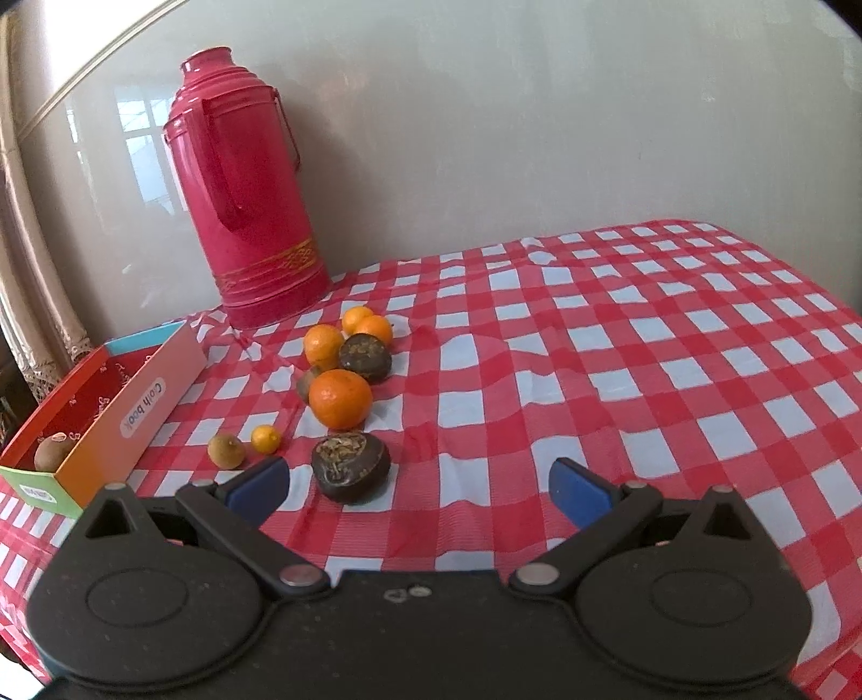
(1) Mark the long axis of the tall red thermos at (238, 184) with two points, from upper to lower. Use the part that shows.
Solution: (208, 48) and (281, 320)
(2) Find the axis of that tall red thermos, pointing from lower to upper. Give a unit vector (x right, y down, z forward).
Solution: [-0.15, -0.85, -0.51]
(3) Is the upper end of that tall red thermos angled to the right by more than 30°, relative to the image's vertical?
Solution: no
